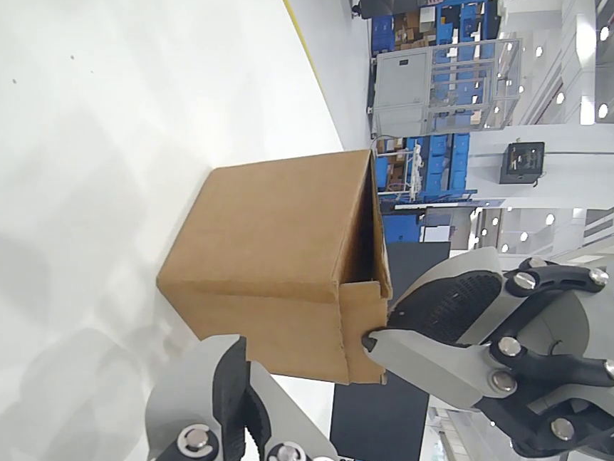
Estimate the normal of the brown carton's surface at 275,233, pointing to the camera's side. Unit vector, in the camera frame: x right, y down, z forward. [-0.08, -0.75, -0.66]
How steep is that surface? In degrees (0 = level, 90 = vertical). 84°
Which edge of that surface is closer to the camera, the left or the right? the right edge
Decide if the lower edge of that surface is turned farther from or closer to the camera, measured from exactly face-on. closer to the camera
